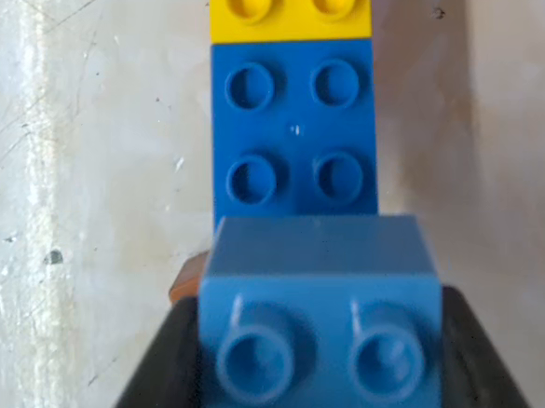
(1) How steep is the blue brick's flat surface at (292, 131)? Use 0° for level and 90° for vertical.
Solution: 4 degrees
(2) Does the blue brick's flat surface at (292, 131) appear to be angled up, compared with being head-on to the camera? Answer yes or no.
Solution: no
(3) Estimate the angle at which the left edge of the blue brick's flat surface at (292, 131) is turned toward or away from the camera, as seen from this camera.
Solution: 1 degree toward the camera
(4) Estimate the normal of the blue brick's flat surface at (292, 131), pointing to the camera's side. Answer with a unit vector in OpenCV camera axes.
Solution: (-0.01, 0.28, -0.96)
